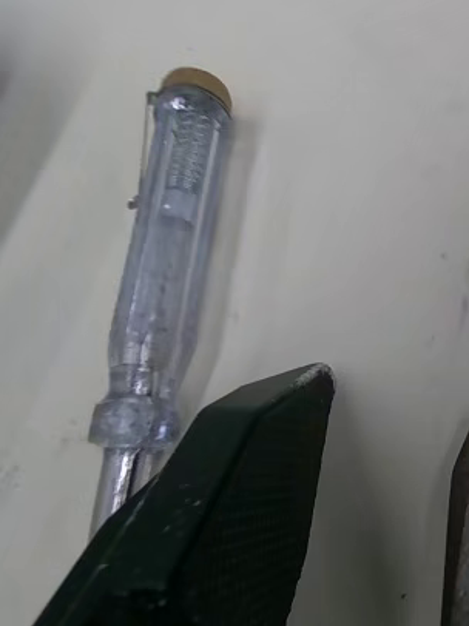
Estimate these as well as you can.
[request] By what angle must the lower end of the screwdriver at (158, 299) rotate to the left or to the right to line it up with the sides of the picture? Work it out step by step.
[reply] Ends: lower (114, 532); upper (204, 71)
Result: turn it 11° to the right
